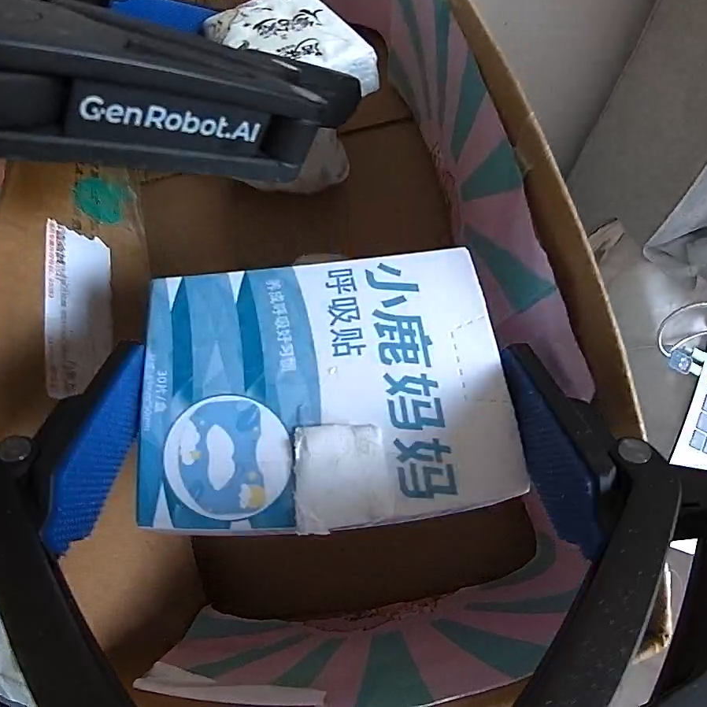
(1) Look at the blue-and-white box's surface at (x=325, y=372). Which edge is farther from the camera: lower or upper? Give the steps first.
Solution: Normal (right, down, forward): (0.00, -0.37, -0.93)
Result: the upper edge
